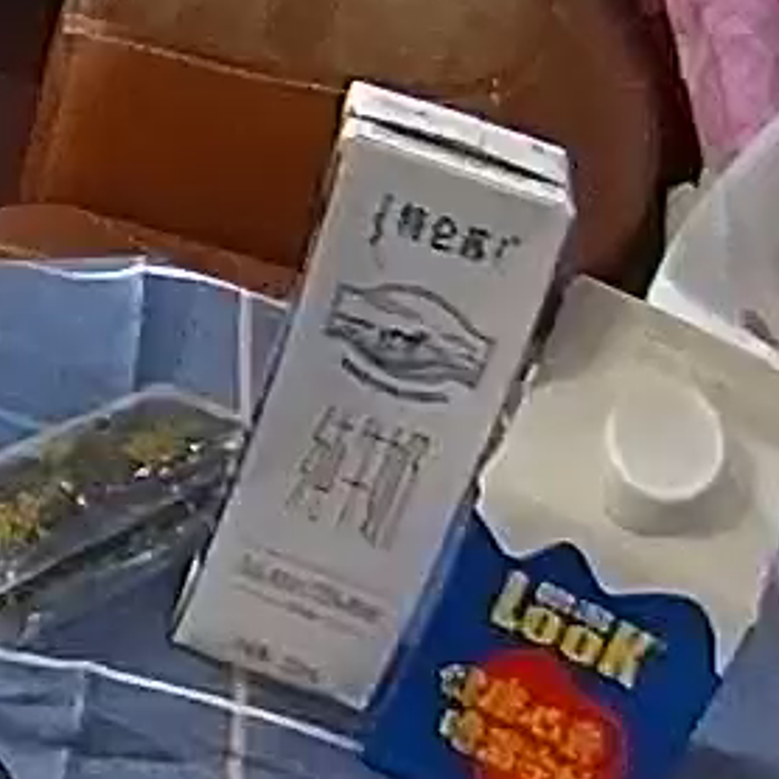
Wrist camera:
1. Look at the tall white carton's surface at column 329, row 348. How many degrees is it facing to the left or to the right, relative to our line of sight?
6° left
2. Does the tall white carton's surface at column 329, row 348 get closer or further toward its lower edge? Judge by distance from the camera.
Further
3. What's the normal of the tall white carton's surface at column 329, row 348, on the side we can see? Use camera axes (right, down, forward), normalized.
[-0.07, 0.42, -0.91]
